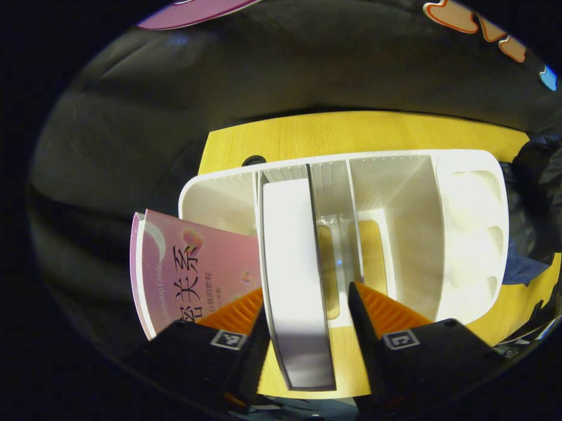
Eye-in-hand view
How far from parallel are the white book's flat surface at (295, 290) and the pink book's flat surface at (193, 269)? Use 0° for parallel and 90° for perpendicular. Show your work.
Normal (right, down, forward): (-0.23, -0.21, -0.95)
Other normal: (0.90, -0.12, -0.43)
Result: 77°
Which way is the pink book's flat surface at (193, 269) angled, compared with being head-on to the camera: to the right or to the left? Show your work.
Normal (right, down, forward): (0.90, -0.12, -0.43)
Result: Right
